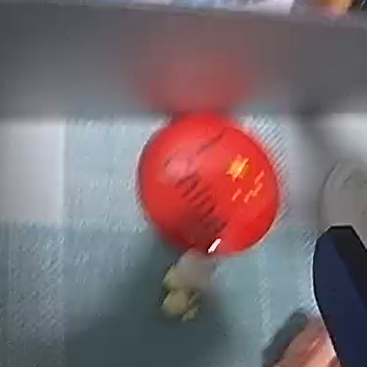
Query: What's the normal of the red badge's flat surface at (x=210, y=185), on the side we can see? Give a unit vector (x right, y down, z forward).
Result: (0.29, -0.28, -0.92)
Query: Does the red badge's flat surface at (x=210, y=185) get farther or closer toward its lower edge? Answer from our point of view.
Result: Closer.
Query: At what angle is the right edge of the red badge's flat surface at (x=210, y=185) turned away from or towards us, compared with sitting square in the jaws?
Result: 13 degrees away.
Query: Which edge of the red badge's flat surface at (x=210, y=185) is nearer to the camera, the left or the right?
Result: Left.
